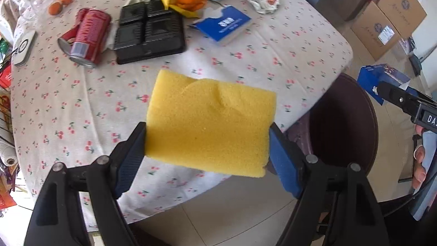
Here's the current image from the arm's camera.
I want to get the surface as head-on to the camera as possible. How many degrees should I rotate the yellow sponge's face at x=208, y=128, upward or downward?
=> Turn it upward by 2 degrees.
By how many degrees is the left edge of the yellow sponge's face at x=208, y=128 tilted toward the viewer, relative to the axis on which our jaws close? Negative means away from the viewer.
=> 1
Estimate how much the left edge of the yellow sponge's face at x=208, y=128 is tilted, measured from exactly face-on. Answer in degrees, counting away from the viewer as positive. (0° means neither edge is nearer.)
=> -3
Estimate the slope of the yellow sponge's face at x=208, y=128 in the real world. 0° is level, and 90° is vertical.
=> 14 degrees.
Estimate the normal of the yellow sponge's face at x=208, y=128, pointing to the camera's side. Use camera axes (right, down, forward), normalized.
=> x=0.10, y=0.01, z=-0.99
